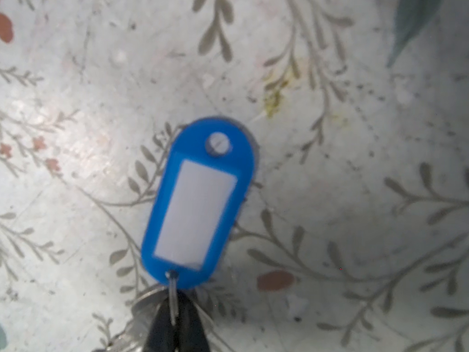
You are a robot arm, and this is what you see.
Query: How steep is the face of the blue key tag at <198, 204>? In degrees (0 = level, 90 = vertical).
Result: 2°
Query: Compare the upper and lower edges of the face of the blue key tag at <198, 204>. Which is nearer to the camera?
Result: Upper
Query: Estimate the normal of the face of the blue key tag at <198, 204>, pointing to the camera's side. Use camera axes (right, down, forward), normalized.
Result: [0.09, 0.40, -0.91]
